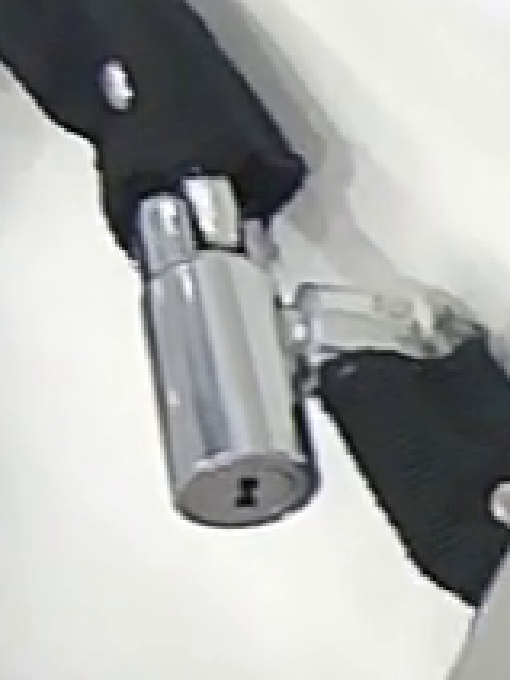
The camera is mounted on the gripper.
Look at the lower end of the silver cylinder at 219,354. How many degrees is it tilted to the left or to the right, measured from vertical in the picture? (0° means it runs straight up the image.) 12 degrees right
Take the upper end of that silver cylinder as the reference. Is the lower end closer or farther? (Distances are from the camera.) closer
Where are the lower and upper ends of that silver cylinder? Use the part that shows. 256,524 and 181,179
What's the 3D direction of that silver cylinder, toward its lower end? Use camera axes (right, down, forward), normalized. [0.16, 0.83, -0.54]
